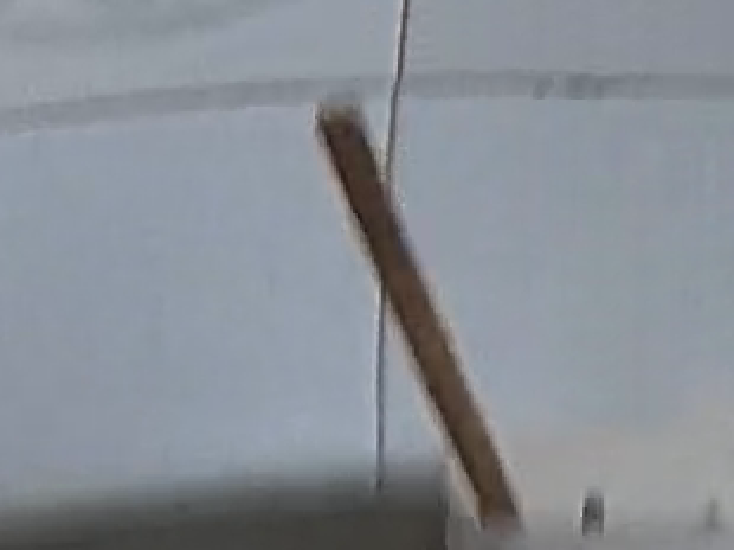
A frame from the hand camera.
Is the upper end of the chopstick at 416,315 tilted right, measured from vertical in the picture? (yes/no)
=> No.
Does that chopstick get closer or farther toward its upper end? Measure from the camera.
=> Closer.
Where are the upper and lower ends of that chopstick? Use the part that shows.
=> 330,101 and 509,527
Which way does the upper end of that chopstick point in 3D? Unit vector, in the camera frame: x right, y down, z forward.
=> [-0.38, -0.81, -0.44]
